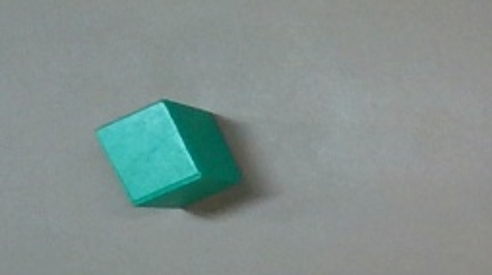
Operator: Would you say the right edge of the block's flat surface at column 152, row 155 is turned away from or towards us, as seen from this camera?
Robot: towards
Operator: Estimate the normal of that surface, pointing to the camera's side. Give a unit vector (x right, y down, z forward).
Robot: (-0.47, -0.08, -0.88)
